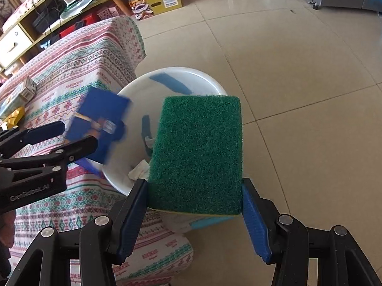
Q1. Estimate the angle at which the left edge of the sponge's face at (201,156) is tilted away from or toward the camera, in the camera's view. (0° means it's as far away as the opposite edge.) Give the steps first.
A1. Normal (right, down, forward): [-0.11, -0.42, -0.90]
Result: Away by 4 degrees

